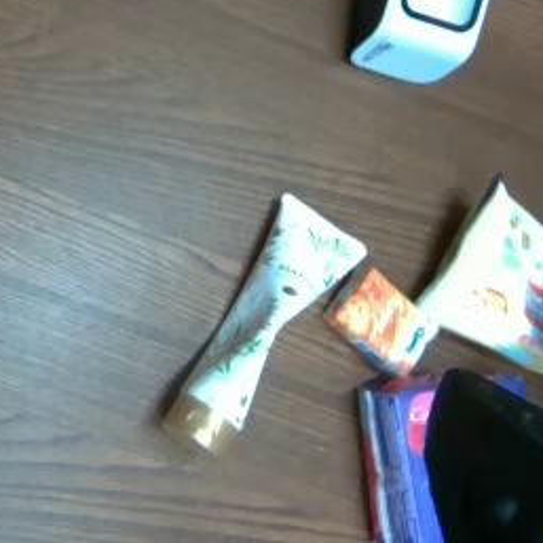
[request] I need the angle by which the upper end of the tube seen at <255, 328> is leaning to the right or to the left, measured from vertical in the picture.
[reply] to the right by 33°
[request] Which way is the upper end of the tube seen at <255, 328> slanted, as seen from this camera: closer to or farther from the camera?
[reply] farther from the camera
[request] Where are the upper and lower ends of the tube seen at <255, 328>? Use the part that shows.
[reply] <326, 216> and <182, 442>
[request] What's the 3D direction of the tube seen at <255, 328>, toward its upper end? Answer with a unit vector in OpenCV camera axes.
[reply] (0.48, -0.75, 0.45)
